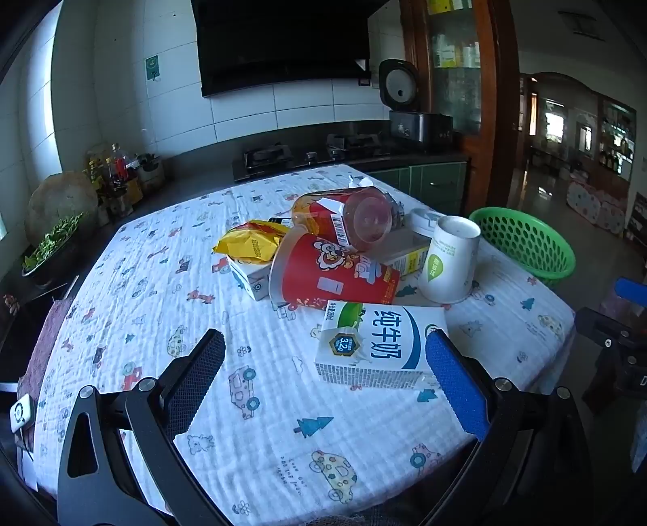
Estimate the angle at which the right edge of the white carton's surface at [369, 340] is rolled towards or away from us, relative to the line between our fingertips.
5 deg towards
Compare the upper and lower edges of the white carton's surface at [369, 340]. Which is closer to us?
lower
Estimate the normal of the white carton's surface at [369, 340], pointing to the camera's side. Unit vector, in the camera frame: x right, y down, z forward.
x=-0.09, y=-0.75, z=-0.65
